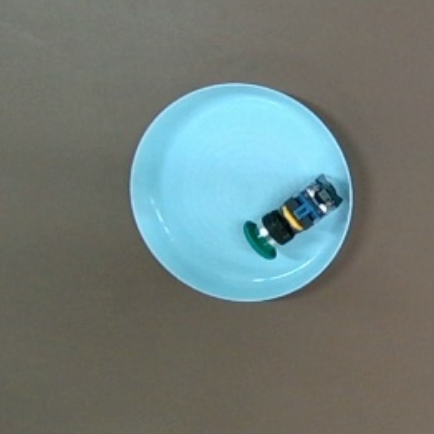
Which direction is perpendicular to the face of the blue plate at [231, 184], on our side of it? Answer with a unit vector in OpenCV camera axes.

x=-0.32, y=0.20, z=-0.93

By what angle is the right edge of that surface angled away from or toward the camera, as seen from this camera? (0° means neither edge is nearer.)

Toward by 18 deg

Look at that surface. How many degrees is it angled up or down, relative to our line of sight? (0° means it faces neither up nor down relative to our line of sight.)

Down by 9 deg

